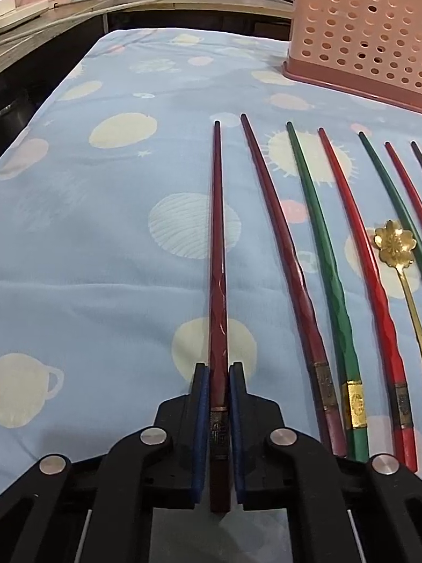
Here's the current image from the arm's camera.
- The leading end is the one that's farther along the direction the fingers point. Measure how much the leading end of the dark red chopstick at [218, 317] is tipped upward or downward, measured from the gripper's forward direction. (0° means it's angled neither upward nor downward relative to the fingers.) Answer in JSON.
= {"direction": "up", "degrees": 40}
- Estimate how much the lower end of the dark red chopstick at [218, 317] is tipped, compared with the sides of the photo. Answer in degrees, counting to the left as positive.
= -1
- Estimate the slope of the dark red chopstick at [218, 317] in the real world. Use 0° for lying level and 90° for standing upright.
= 2°
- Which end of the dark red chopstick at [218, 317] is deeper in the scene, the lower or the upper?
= upper
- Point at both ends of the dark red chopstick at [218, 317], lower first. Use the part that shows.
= [220, 512] and [216, 121]
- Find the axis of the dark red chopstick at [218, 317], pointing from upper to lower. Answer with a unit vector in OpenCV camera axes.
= x=0.00, y=0.81, z=-0.58
